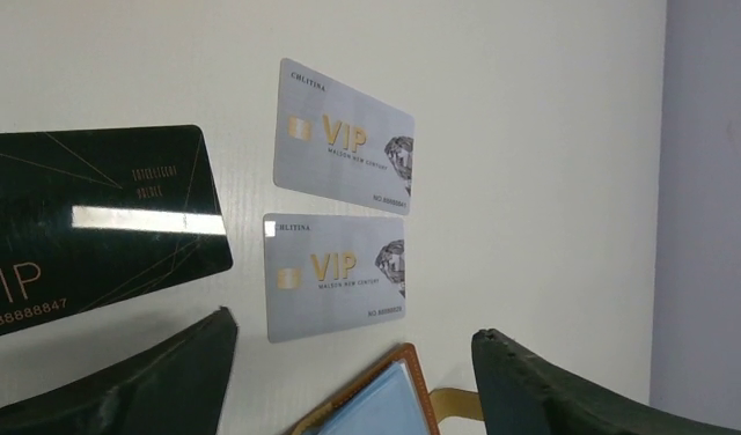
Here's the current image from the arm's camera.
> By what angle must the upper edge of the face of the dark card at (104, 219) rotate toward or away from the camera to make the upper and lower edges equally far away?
Turn it toward the camera by 4°.
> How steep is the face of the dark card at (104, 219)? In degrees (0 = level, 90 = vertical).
0°.
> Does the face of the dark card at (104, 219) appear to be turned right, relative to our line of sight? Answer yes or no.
Yes.
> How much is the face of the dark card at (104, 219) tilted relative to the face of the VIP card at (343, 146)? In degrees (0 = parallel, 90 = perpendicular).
0°.
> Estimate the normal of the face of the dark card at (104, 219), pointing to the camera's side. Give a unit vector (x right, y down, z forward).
(0.71, -0.06, -0.71)
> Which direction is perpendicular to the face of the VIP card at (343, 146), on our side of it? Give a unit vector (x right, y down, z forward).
(0.71, -0.06, -0.70)
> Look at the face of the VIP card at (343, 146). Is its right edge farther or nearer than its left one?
Farther.
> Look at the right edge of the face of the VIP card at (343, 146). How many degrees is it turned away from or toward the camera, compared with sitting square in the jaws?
Away by 46°.
